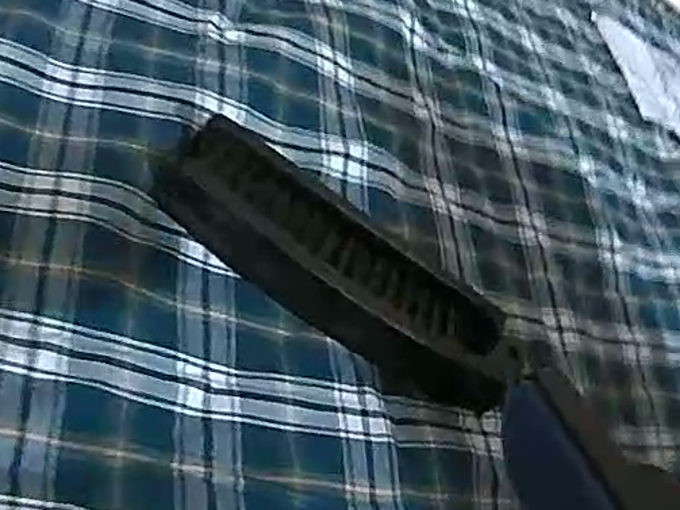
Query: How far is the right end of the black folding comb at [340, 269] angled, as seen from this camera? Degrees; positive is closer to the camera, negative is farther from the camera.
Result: -13
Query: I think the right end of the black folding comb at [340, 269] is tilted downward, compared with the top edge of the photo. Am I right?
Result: Yep
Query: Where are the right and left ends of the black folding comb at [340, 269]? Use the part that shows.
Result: [506, 391] and [173, 146]
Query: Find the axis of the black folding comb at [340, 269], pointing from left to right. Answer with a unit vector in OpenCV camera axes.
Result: x=0.79, y=0.58, z=0.20
